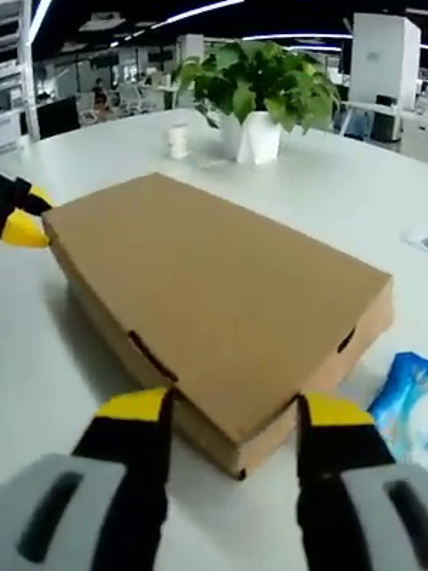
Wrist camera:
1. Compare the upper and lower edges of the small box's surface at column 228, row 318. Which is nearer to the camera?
lower
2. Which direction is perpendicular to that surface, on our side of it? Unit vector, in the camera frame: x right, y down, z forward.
[-0.06, -0.74, -0.67]
